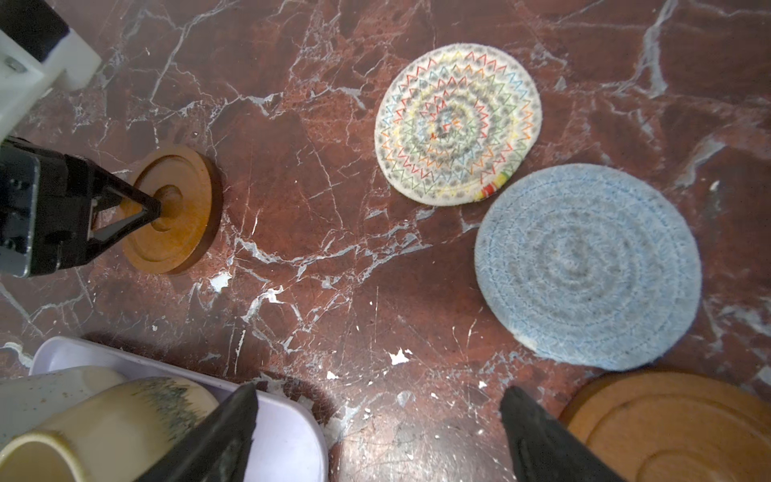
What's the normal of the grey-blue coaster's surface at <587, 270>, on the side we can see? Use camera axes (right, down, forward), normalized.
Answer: (-0.25, -0.14, -0.96)
